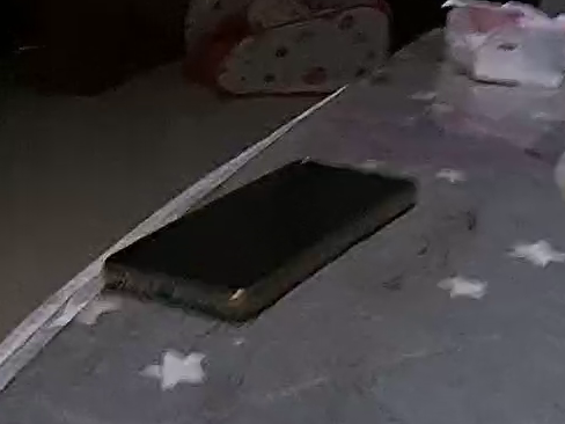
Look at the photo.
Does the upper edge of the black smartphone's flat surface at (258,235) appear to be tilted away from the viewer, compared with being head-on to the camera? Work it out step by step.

Normal (right, down, forward): [0.00, -0.94, -0.34]
Result: yes

